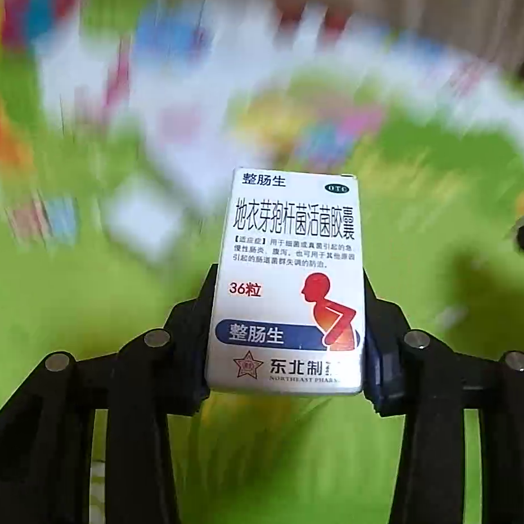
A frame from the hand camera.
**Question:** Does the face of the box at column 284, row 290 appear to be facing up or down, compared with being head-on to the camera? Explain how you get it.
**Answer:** Normal (right, down, forward): (0.00, -0.37, -0.93)
Result: Up.

